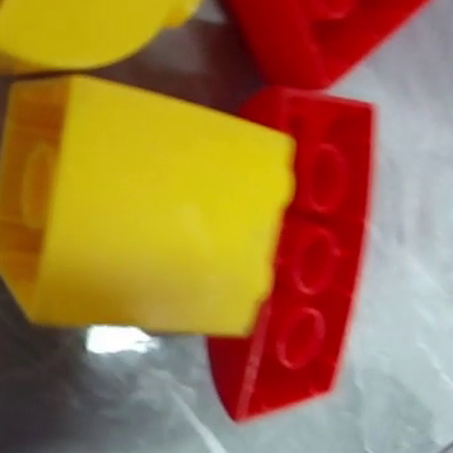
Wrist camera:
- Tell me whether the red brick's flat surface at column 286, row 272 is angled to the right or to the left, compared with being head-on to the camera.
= To the right.
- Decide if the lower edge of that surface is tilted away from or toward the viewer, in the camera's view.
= Away from the viewer.
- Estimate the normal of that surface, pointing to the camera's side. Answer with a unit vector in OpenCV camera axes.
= (0.58, 0.23, -0.78)
